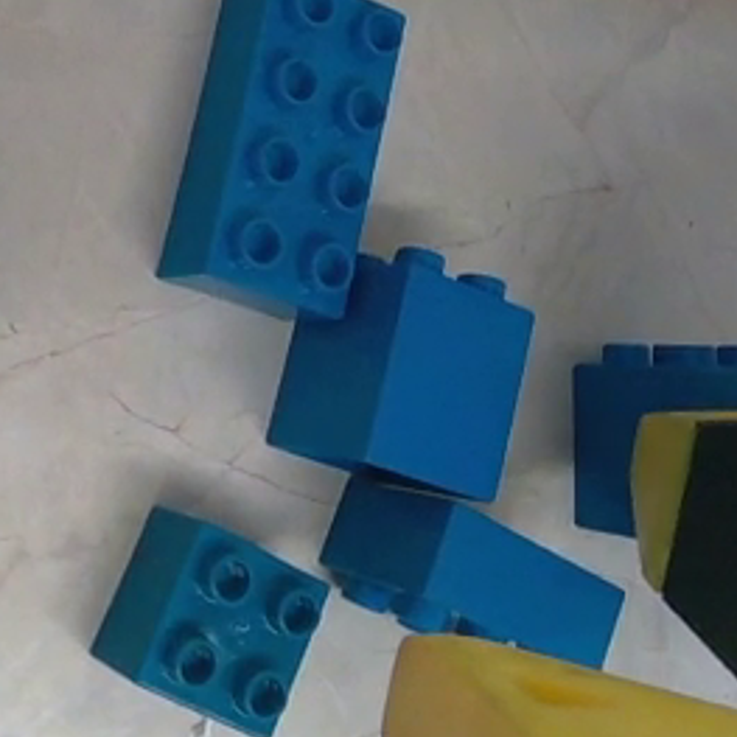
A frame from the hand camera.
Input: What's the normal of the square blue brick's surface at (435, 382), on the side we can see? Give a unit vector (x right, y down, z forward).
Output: x=0.62, y=0.02, z=-0.79
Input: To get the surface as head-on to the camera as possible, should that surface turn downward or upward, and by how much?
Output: Turn it 2° up.
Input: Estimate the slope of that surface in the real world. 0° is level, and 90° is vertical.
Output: 1°.
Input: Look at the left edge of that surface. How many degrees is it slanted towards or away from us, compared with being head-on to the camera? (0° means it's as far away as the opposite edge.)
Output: 41° towards.
